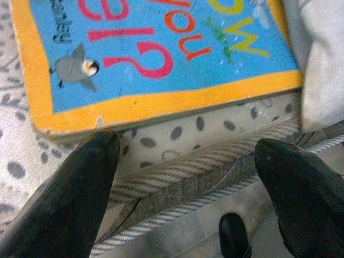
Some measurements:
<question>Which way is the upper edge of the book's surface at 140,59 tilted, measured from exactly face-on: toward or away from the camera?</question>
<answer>Away</answer>
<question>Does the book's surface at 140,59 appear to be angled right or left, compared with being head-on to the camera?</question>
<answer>Right</answer>
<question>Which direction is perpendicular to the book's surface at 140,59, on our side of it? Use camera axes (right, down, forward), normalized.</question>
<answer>(0.27, -0.29, -0.92)</answer>
